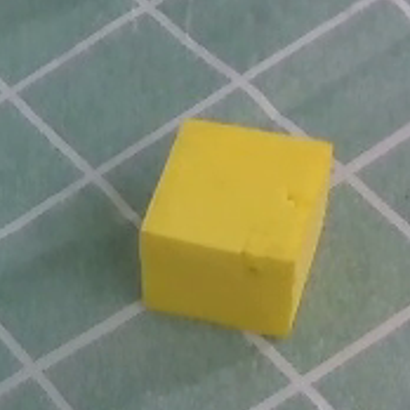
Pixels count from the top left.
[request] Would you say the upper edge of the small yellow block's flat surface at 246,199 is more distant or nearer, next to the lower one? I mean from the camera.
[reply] More distant.
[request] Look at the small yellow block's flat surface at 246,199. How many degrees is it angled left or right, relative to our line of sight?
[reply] 0 deg.
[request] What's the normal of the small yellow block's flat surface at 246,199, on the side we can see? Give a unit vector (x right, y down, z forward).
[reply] [-0.02, -0.57, -0.82]
